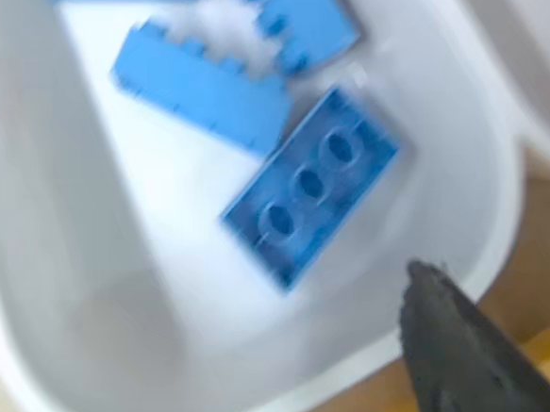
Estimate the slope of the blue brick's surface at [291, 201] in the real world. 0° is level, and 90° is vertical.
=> 2°
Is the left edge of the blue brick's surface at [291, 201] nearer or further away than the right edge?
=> nearer
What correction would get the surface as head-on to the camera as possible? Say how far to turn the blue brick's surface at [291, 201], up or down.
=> 0°
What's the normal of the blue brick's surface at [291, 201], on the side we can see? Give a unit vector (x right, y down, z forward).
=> [0.14, 0.01, -0.99]
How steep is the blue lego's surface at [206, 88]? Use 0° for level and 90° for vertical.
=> 1°
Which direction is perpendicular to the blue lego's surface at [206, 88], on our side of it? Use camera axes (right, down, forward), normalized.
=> [0.13, -0.01, -0.99]
